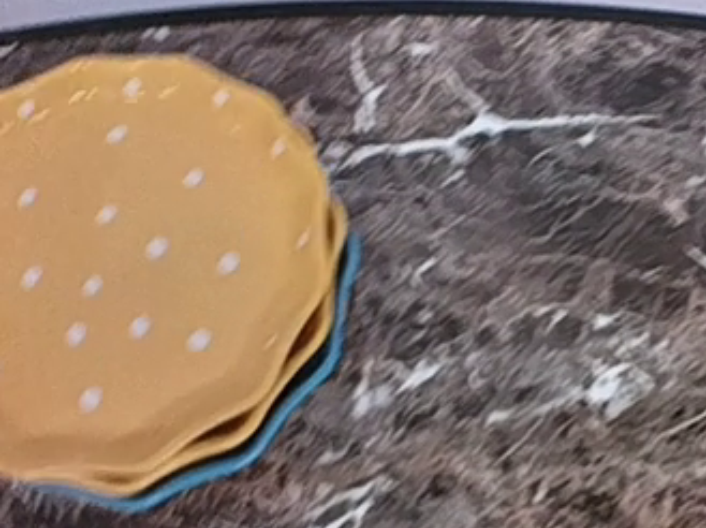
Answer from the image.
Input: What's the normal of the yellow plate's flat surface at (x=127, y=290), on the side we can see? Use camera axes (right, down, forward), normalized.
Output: [0.08, -0.52, -0.85]
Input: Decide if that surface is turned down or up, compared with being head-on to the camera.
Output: Up
